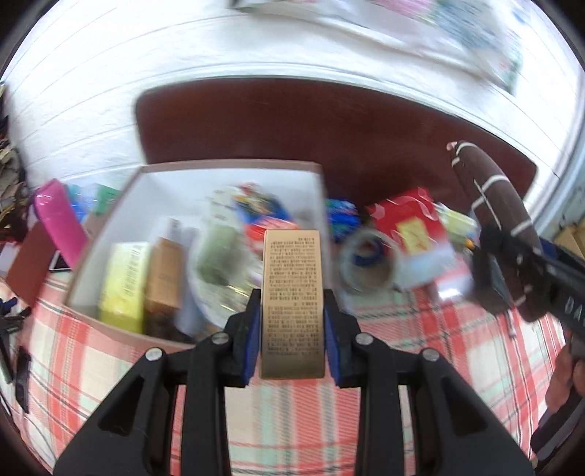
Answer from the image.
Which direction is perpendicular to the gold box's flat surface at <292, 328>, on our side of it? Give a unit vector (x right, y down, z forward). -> x=-0.01, y=-0.35, z=-0.94
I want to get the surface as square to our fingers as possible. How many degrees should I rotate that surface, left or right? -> turn it right by 2°
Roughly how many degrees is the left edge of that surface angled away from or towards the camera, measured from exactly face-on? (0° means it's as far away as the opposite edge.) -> away by 1°
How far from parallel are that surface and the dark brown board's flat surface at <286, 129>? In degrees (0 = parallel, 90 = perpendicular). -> 66°
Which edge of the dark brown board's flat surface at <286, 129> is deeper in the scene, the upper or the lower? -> lower
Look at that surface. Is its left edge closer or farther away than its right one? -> closer
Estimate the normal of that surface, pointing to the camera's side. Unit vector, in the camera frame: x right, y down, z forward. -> x=0.18, y=0.70, z=-0.69
